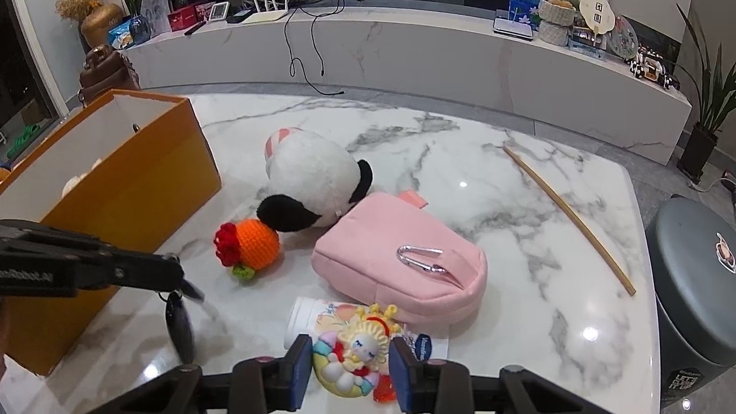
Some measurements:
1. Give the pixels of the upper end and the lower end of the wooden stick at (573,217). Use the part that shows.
(504,147) and (635,294)
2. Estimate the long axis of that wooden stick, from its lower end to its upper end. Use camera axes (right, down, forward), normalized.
[-0.37, -0.64, 0.68]
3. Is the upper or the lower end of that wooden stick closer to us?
The lower end
